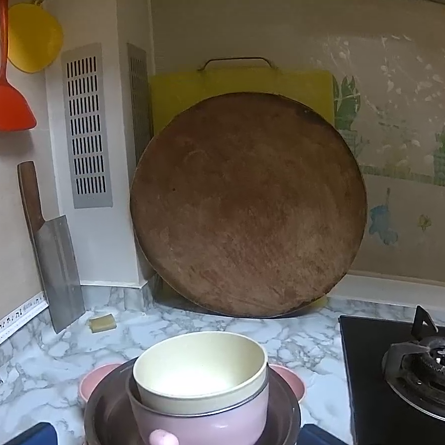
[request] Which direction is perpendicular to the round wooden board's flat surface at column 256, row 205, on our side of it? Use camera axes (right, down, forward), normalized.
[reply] [-0.12, 0.25, -0.96]
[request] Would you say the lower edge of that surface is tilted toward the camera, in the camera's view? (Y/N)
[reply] N
